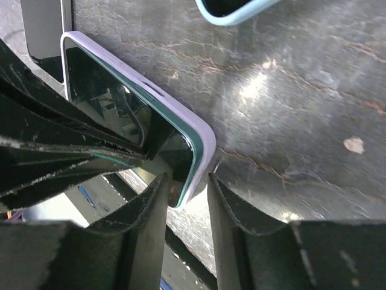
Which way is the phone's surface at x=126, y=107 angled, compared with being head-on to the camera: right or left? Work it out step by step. Normal (right, down, forward): [-0.64, 0.36, -0.68]
Result: Left
